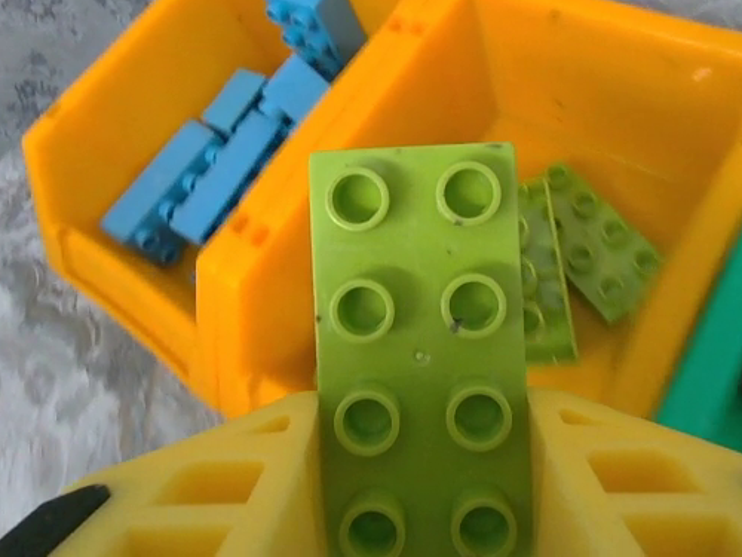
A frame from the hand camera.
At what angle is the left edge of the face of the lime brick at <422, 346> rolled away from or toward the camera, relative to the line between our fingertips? Away by 1 degree.
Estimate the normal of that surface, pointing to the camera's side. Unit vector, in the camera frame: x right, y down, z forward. [-0.11, 0.00, -0.99]
